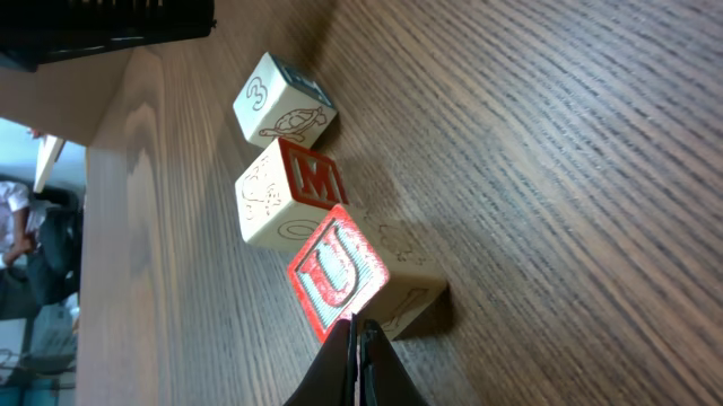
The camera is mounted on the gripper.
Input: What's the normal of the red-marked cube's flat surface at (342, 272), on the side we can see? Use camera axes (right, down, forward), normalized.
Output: x=-0.63, y=-0.22, z=-0.74
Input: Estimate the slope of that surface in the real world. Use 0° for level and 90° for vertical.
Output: 2 degrees
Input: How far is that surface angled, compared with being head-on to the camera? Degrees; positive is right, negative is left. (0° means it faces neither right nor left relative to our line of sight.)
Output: -42
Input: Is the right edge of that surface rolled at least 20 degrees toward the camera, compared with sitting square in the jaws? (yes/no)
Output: yes
